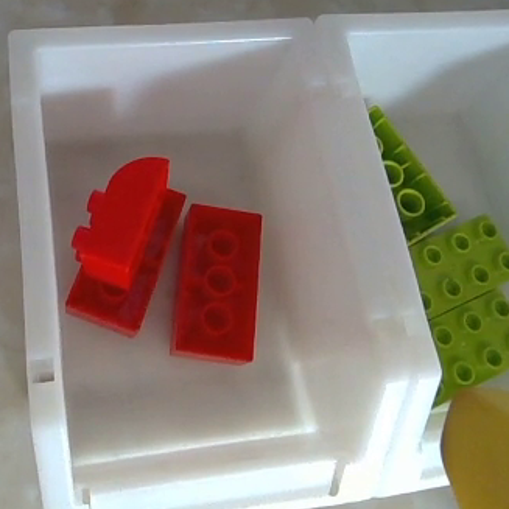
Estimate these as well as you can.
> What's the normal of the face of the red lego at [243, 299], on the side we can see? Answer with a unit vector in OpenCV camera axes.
x=0.22, y=-0.24, z=-0.95
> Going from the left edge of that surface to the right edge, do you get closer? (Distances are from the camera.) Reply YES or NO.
NO
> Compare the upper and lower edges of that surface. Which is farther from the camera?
The upper edge.
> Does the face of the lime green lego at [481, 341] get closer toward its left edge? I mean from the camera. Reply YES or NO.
YES
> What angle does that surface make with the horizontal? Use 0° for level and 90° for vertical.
0 degrees.
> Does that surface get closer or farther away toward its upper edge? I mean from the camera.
Farther away.
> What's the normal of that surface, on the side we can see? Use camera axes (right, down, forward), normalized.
x=0.29, y=-0.27, z=-0.92
